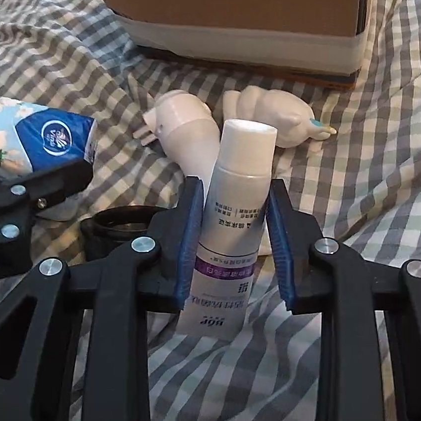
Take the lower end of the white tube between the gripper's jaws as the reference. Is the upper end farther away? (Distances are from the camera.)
No.
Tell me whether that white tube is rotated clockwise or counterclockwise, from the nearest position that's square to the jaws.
CW.
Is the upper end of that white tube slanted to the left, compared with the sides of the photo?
No.
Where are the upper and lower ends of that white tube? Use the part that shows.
(251,121) and (210,339)
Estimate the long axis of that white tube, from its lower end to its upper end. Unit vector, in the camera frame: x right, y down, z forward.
[0.14, -0.89, -0.43]
